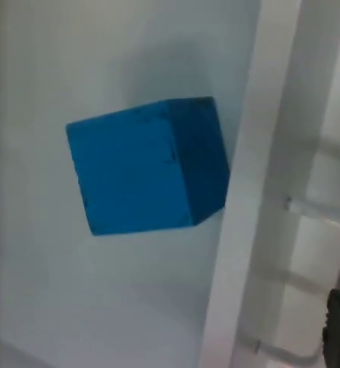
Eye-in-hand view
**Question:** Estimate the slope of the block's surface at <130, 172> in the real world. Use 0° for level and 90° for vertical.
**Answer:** 6°

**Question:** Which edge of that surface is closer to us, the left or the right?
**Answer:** Right

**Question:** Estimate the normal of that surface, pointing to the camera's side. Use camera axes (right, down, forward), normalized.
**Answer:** (-0.48, 0.16, -0.86)

